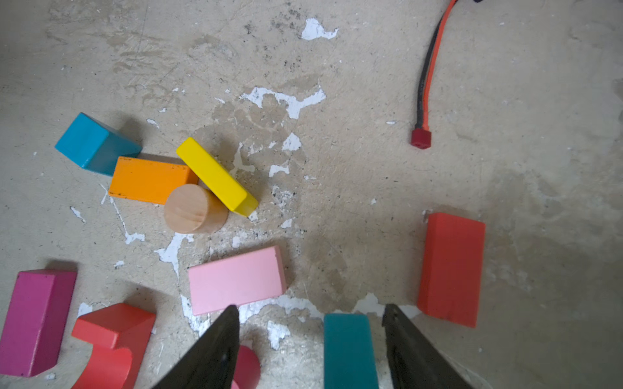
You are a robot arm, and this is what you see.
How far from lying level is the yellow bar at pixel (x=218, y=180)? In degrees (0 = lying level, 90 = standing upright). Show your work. Ends: lower (x=250, y=214); upper (x=182, y=142)
Axis, upper to lower (right, down, forward): (0.73, 0.66, -0.16)
Up: (-0.07, -0.18, -0.98)
Result: 0 deg
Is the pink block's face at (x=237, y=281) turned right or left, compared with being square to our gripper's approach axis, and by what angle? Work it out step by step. Normal (right, down, forward): (-0.08, -0.16, -0.98)
Fingers: (-0.01, -0.46, 0.89)
Result: Left by 7 deg
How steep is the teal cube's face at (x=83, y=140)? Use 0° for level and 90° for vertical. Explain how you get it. Normal (right, down, forward): (-0.03, -0.15, -0.99)
Up: (-0.07, -0.18, -0.98)
Result: 2 deg
